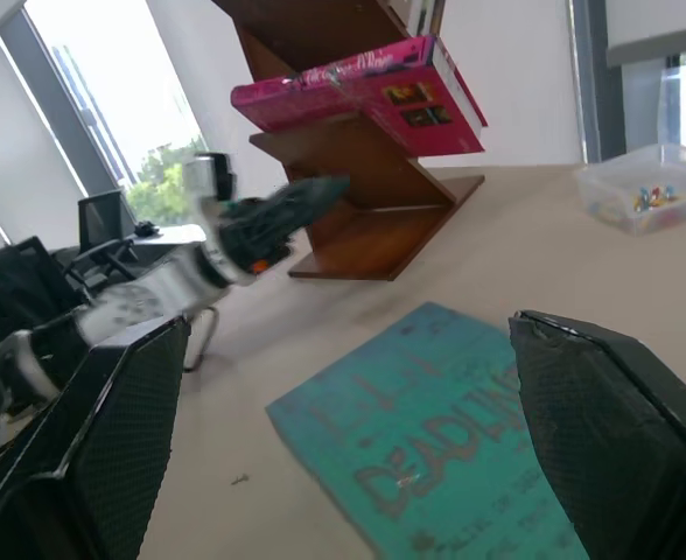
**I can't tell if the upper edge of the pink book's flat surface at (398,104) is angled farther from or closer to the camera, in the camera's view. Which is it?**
Closer to the camera.

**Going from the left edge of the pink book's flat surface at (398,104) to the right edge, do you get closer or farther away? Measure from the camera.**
Closer.

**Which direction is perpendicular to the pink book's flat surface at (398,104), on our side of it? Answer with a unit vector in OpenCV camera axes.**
x=-0.19, y=0.96, z=-0.23

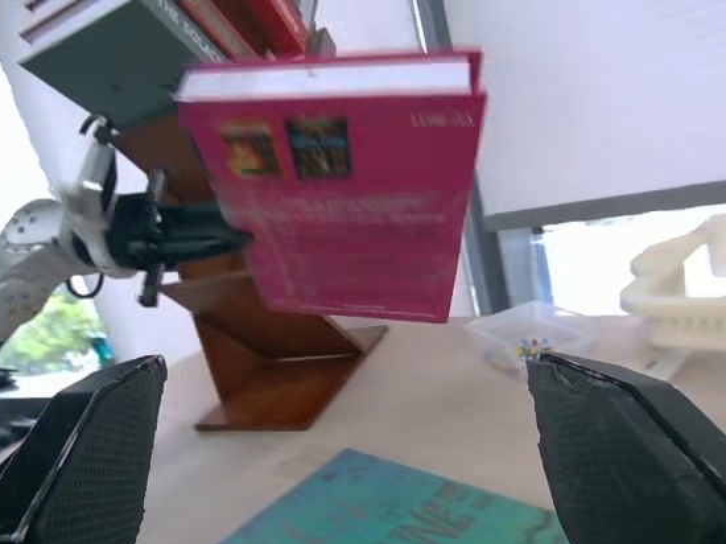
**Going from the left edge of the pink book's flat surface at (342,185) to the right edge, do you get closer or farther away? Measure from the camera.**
Closer.

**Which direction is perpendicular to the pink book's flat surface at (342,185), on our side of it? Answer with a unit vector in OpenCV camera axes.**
x=-0.16, y=0.78, z=-0.60

